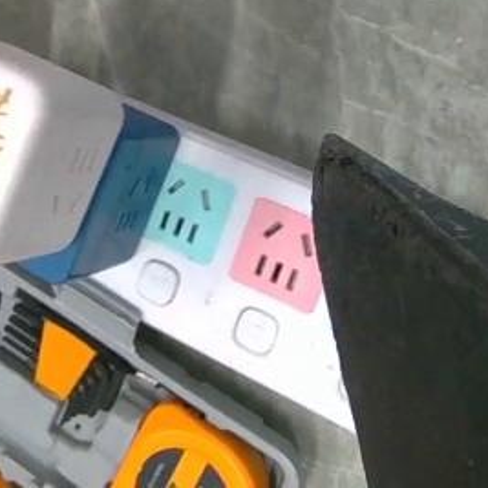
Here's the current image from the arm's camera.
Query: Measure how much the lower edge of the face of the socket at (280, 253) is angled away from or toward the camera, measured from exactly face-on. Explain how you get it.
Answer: Normal (right, down, forward): (-0.26, 0.15, -0.95)
Result: Away from the camera by 9 degrees
